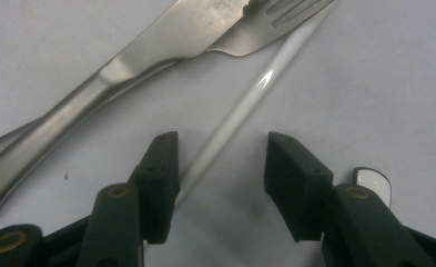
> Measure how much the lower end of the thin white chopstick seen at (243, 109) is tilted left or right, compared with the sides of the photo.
38 degrees left
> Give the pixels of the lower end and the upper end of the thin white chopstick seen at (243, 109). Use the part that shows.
(173, 200) and (326, 1)
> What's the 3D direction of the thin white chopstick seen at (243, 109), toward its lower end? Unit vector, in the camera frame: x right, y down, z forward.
x=-0.61, y=0.79, z=-0.01
